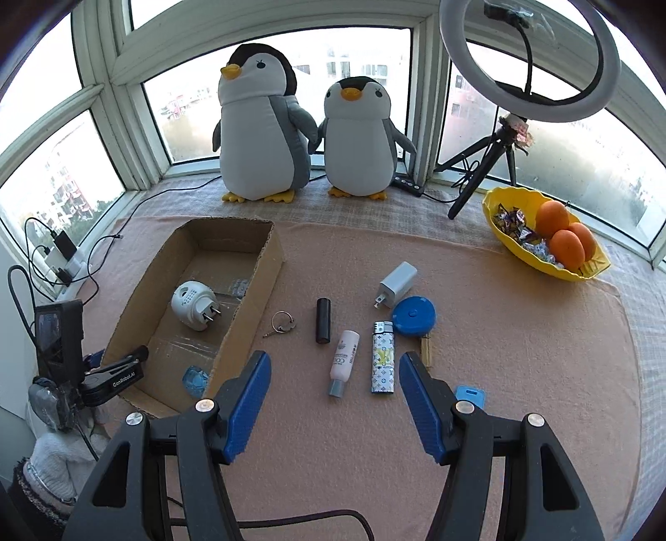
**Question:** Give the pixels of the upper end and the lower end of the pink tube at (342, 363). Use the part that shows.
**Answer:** (351, 330) and (334, 397)

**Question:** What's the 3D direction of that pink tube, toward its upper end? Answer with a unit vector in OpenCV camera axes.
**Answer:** x=0.26, y=-0.82, z=0.51

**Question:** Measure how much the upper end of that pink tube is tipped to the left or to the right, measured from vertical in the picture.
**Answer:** To the right by 15 deg.

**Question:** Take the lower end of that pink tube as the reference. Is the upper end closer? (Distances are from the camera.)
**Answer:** No.

